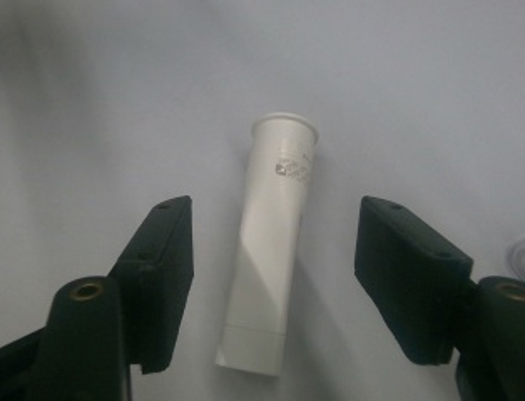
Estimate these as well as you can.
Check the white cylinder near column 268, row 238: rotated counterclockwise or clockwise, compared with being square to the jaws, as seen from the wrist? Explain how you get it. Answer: Ends: upper column 289, row 113; lower column 246, row 370
Axis, lower to upper (right, down, forward): (0.16, -0.91, 0.37)
Fingers: (-0.07, -0.31, 0.95)
Result: CW
